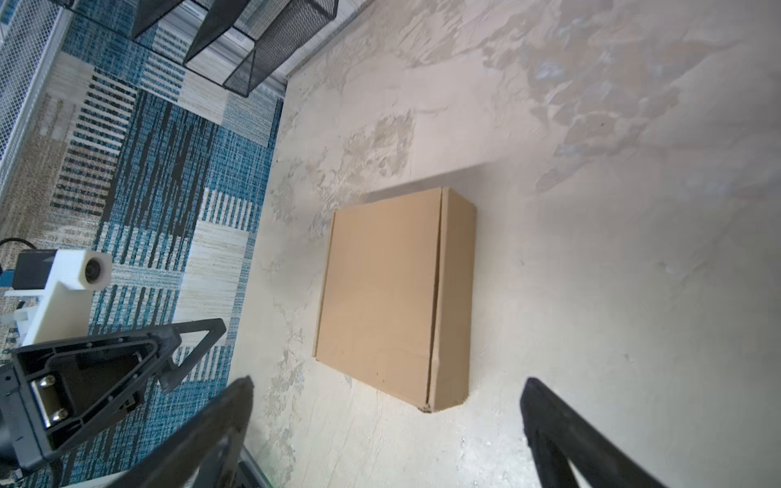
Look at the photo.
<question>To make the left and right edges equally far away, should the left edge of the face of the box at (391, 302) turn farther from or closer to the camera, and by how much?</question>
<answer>Turn it closer to the camera by 42°.</answer>
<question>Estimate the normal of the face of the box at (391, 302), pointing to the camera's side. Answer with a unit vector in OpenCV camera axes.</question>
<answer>x=-0.67, y=-0.20, z=-0.71</answer>
